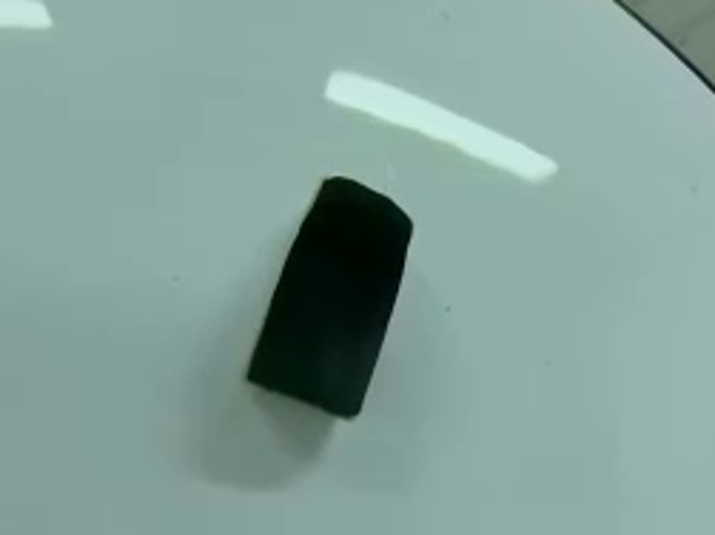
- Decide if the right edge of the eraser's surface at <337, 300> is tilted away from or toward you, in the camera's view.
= away
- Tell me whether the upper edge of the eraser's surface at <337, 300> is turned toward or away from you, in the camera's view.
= away
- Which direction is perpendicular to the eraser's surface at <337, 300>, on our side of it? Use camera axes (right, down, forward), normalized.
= [0.25, -0.22, -0.95]
